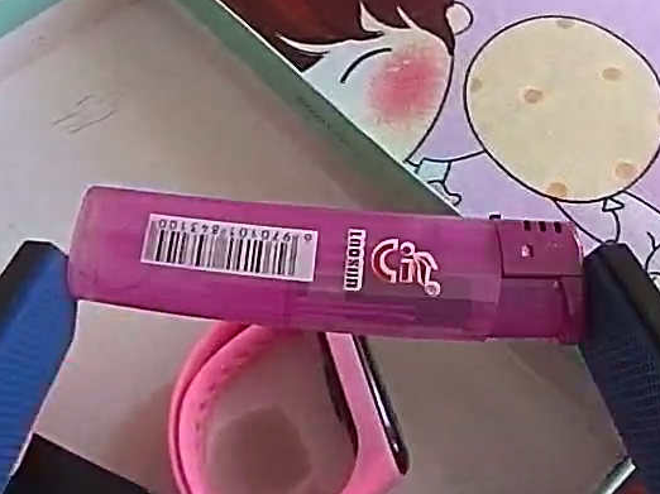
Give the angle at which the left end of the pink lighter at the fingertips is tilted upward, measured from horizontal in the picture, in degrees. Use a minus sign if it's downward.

6

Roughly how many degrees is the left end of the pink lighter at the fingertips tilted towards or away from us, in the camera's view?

away by 3 degrees

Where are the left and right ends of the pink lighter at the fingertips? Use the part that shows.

(70, 238) and (586, 289)

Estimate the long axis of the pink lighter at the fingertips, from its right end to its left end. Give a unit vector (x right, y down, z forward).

[-0.99, -0.10, 0.04]

